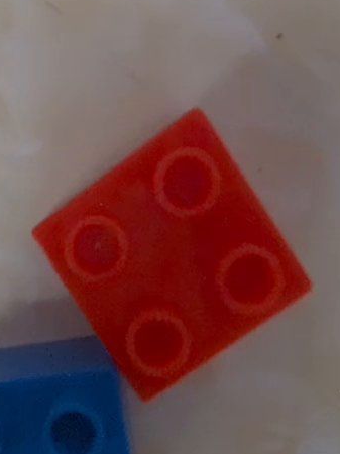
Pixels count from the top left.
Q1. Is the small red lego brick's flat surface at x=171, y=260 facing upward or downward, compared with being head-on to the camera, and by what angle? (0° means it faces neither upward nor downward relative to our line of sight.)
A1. Down by 5°

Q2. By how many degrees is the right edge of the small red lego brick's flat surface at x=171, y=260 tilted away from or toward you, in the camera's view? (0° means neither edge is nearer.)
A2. Away by 4°

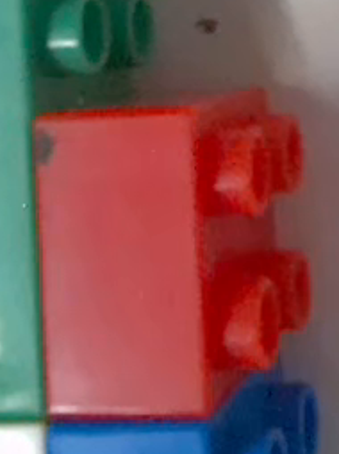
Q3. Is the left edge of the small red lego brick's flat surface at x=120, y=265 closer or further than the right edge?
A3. Further

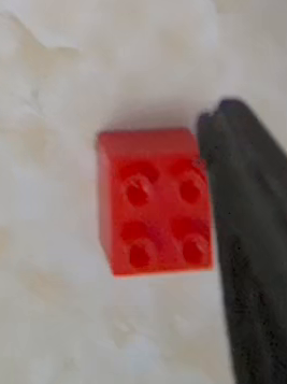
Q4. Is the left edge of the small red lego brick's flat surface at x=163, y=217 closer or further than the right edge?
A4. Closer

